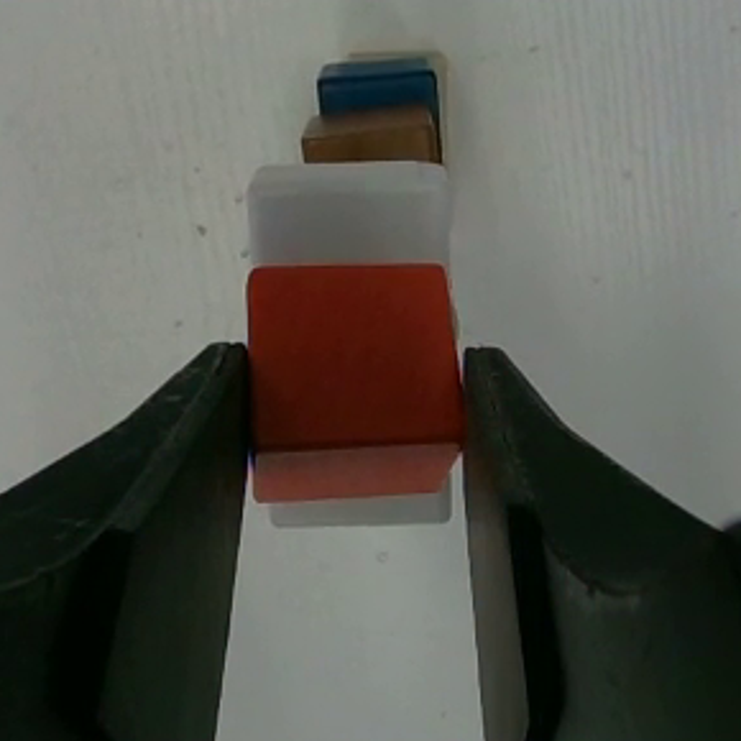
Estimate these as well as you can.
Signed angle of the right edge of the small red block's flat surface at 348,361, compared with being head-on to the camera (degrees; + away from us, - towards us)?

2

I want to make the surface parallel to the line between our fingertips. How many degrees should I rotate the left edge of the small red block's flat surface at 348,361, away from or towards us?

turn it away from us by 3 degrees

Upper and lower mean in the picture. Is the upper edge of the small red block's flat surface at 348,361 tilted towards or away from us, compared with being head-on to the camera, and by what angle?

away by 15 degrees

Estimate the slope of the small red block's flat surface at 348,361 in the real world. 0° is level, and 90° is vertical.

39 degrees

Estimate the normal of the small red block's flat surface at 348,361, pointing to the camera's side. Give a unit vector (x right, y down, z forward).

[0.05, -0.26, -0.97]

